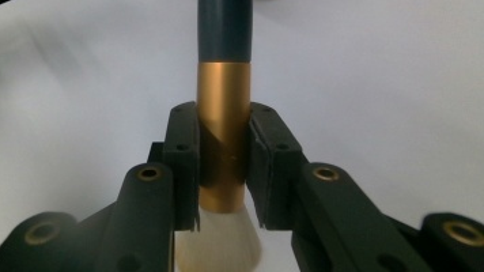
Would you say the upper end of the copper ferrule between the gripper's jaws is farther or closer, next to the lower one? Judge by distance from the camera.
Closer.
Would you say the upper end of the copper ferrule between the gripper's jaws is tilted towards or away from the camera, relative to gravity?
Away from the camera.
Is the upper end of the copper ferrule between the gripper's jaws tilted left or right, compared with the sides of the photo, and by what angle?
0°.
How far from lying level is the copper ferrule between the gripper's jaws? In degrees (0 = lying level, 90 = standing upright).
54°.
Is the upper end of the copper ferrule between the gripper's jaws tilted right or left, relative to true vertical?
Right.
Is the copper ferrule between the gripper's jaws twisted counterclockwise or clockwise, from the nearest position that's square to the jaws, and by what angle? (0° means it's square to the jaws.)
Counterclockwise by 2°.
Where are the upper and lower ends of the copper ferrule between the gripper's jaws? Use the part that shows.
(223, 62) and (224, 212)
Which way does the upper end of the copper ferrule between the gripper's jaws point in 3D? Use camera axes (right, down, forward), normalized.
x=0.02, y=-0.94, z=-0.35
